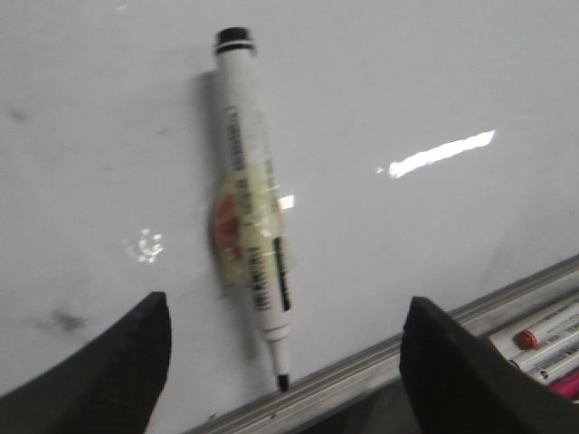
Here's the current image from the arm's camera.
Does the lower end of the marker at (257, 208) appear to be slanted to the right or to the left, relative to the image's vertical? right
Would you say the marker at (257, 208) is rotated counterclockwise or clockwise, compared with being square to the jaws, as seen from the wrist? CCW
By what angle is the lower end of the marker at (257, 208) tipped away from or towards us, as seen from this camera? away by 3 degrees
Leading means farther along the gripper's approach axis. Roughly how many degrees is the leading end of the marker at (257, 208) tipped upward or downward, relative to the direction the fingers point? up by 71 degrees
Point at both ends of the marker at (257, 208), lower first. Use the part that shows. (286, 390) and (228, 28)
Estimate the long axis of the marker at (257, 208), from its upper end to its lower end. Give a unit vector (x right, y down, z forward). [0.16, 0.98, 0.08]
